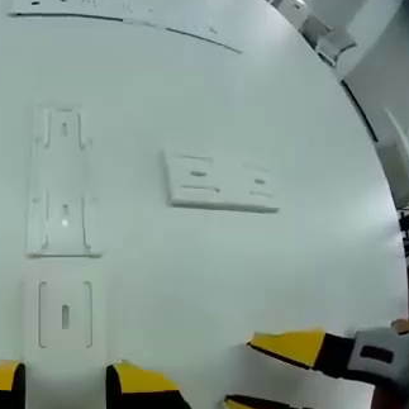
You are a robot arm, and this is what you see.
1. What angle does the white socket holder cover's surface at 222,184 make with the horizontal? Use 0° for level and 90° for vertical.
1 deg
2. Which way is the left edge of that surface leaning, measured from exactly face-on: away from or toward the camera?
toward
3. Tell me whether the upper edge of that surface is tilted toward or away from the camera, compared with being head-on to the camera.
away
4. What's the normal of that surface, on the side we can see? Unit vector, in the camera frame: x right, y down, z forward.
x=0.52, y=-0.40, z=-0.76
